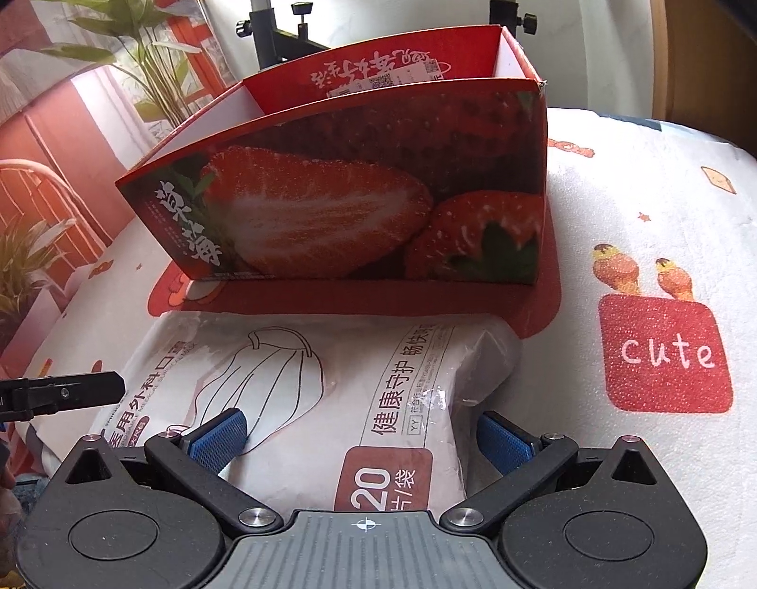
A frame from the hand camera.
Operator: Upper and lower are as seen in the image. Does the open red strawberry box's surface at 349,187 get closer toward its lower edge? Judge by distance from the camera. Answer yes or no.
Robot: no
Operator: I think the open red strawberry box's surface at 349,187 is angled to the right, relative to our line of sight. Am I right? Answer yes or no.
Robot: no
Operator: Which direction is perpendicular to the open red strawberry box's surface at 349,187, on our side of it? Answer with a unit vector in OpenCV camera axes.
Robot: [-0.25, 0.76, -0.60]
